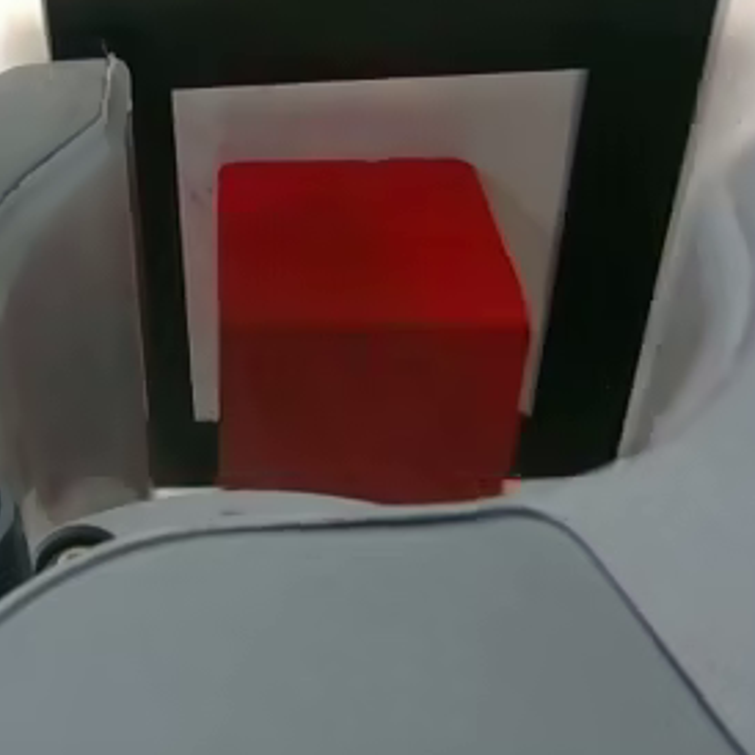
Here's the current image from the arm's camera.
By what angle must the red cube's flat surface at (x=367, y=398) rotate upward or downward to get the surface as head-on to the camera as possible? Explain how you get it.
Normal (right, down, forward): (0.10, 0.62, -0.78)
Result: Turn it 39 deg up.

